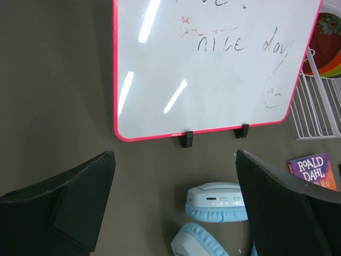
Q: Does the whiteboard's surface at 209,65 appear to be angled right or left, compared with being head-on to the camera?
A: Right.
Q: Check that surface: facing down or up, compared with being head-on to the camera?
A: Down.
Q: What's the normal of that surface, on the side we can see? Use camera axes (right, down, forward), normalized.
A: [0.45, 0.36, -0.82]
